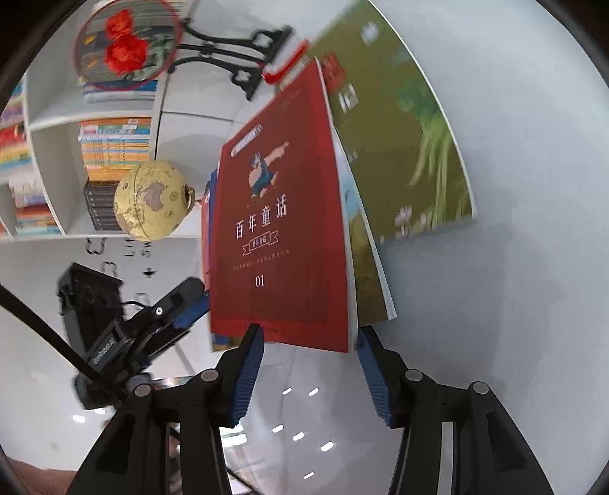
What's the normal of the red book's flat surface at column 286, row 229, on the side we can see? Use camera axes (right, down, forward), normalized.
[-0.69, -0.13, -0.72]

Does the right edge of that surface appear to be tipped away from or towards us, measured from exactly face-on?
Towards us

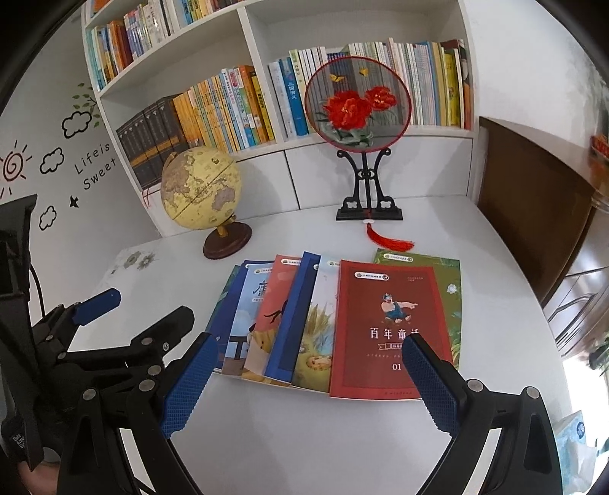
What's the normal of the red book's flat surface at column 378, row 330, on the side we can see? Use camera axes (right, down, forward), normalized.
[-0.06, -0.75, -0.66]

